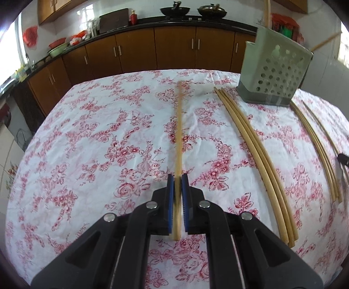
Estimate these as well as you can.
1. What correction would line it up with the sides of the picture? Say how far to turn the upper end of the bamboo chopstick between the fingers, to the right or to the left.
turn it 1 deg left
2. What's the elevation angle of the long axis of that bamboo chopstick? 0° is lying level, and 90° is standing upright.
2 deg
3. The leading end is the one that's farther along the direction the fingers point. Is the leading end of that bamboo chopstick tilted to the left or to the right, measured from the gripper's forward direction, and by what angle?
2 deg right
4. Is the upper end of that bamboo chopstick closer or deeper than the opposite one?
deeper
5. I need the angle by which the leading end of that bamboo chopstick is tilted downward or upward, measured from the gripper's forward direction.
35 deg up
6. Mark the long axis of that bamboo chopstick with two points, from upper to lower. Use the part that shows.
180,81 and 176,240
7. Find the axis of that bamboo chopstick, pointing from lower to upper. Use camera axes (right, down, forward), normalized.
[0.04, -0.77, 0.64]
